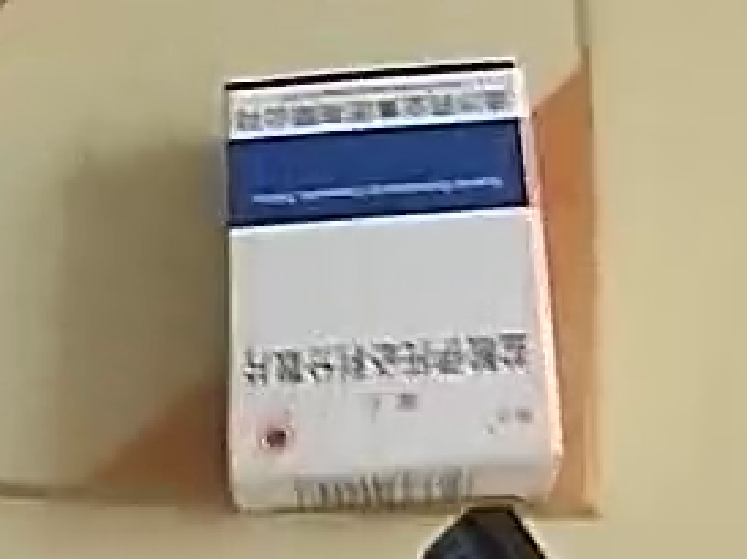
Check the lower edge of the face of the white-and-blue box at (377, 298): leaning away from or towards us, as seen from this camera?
towards

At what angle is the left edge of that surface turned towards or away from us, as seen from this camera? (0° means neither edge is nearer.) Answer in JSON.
{"direction": "away", "degrees": 2}

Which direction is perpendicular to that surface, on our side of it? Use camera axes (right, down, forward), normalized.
x=-0.04, y=-0.42, z=-0.91

